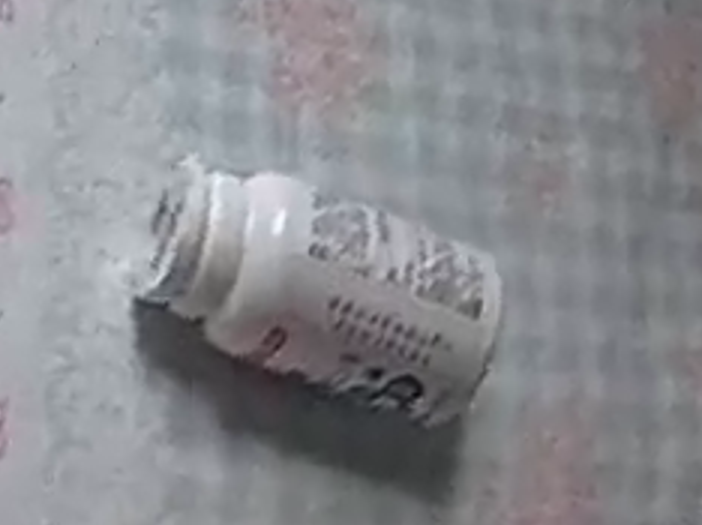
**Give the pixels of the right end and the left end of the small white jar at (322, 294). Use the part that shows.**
(493, 354) and (149, 234)

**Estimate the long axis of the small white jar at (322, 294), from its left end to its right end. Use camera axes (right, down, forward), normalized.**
x=0.90, y=0.30, z=0.32

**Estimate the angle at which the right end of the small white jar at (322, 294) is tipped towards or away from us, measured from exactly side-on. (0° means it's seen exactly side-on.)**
18° away from us

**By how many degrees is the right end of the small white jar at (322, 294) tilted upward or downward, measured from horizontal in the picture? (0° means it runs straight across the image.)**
19° downward

